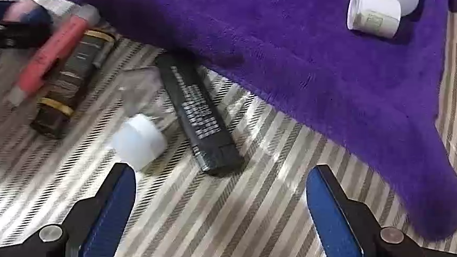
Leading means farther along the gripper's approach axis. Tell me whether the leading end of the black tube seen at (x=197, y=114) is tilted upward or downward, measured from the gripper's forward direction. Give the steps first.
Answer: Ends: upper (x=167, y=50); lower (x=229, y=178)
Axis, lower to upper (right, down, forward): (-0.43, -0.82, 0.38)
Fingers: (-0.02, -0.38, 0.93)
Result: up
